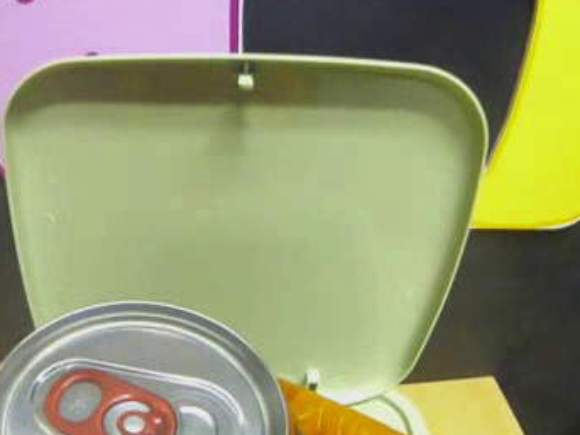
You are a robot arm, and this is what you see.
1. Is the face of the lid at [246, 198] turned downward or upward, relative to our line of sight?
down
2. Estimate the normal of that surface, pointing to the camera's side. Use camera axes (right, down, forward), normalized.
[0.06, 0.49, -0.87]
